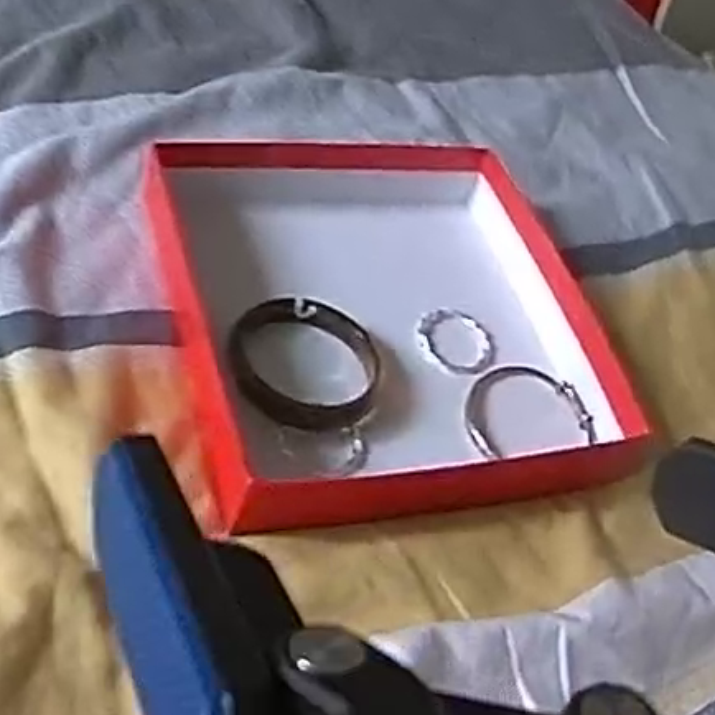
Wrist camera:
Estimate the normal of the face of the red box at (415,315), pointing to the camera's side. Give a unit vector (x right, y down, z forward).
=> x=0.32, y=-0.65, z=-0.68
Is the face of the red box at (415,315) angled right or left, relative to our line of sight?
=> right
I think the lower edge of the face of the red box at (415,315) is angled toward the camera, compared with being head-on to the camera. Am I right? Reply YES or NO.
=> YES
